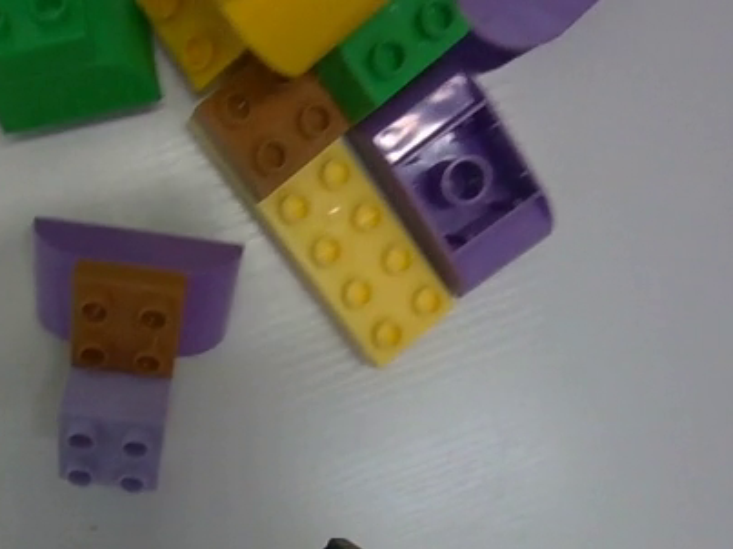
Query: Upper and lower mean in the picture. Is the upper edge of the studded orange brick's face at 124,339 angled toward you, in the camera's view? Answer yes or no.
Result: yes
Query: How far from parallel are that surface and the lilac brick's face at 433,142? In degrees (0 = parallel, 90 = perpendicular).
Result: 21°
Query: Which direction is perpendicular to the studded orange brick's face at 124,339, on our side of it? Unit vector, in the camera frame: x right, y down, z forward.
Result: x=0.15, y=0.43, z=-0.89
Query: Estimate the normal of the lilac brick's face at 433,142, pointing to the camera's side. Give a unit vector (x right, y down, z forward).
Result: x=0.25, y=0.09, z=-0.96
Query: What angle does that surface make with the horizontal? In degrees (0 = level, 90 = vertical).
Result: 2°
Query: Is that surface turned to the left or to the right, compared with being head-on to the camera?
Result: to the right
